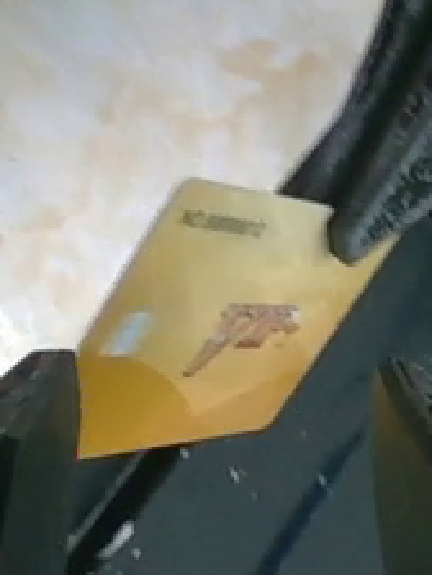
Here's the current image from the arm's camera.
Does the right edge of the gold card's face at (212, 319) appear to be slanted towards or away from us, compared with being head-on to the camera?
away

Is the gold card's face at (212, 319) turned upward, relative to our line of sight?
no

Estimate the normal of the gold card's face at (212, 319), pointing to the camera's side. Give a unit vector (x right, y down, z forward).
x=0.69, y=0.55, z=-0.48

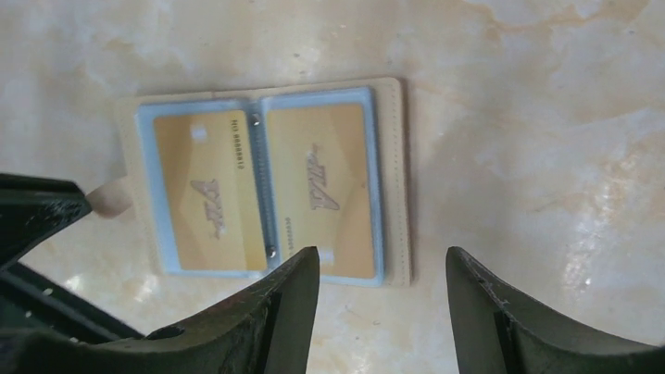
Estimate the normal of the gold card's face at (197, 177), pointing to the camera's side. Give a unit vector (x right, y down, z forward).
x=-0.33, y=0.26, z=-0.91

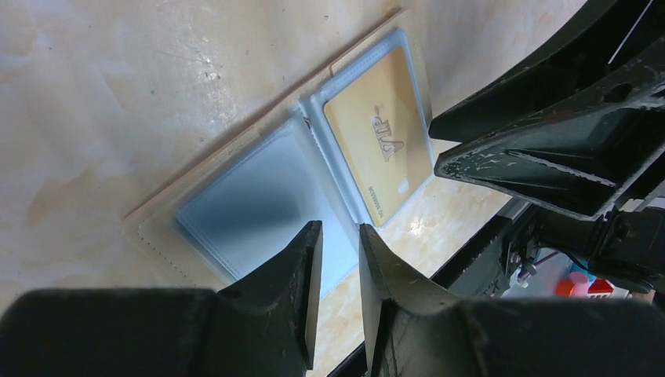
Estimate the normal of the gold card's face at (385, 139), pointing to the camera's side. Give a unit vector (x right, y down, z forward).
x=0.66, y=0.26, z=-0.70

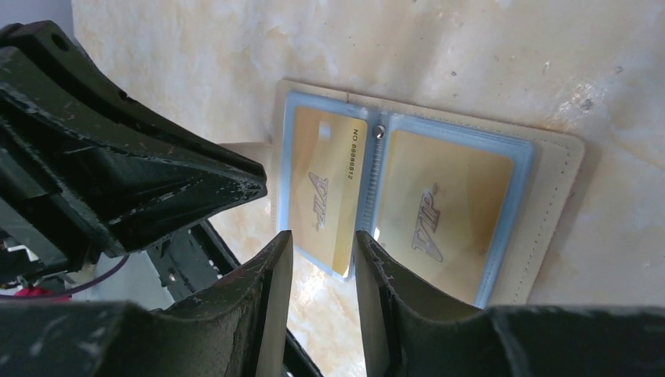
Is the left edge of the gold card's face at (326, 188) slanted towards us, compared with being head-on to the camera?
no

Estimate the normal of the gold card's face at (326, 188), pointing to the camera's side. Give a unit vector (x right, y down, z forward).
x=-0.70, y=0.18, z=-0.69

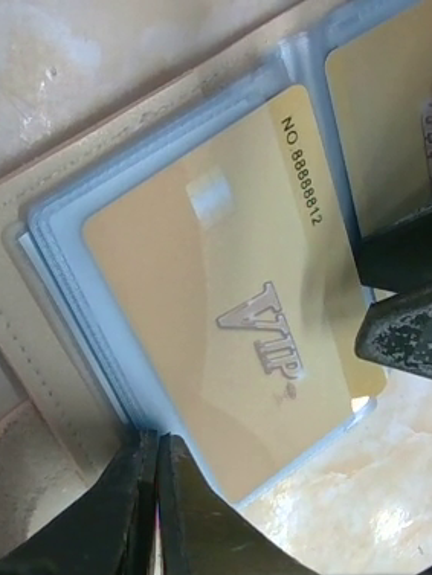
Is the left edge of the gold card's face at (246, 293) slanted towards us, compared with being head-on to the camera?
yes

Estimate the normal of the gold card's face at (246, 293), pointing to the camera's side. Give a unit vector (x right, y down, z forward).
x=0.55, y=0.22, z=-0.81

